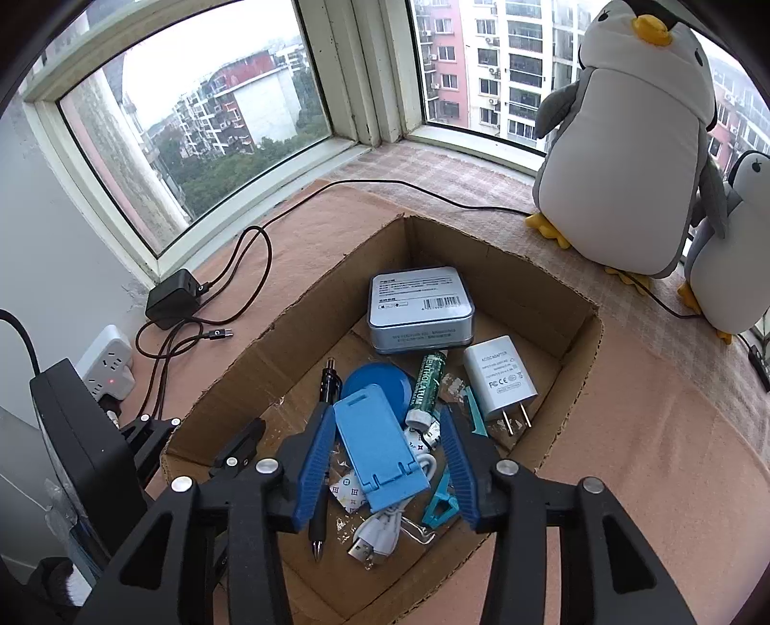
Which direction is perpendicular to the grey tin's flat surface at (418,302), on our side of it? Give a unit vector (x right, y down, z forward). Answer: (-0.15, -0.78, -0.61)
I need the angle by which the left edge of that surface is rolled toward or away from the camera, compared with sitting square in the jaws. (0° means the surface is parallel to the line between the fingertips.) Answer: away by 9°
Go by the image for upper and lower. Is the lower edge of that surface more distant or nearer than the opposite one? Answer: nearer
